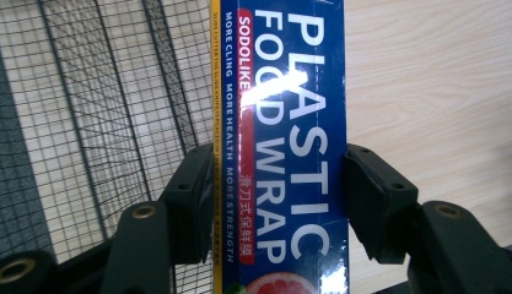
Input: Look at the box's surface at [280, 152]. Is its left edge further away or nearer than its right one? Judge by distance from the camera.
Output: nearer
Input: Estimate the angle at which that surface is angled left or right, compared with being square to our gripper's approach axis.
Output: right by 14°
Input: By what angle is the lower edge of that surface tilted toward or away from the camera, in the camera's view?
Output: toward by 4°
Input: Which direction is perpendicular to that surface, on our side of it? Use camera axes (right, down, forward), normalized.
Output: x=0.23, y=-0.08, z=-0.97
